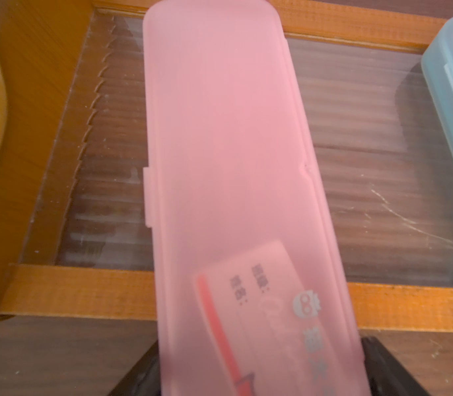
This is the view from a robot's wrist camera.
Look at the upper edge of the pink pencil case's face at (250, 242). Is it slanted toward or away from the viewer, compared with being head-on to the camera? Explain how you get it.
Normal (right, down, forward): [-0.13, -0.41, -0.90]
Result: away
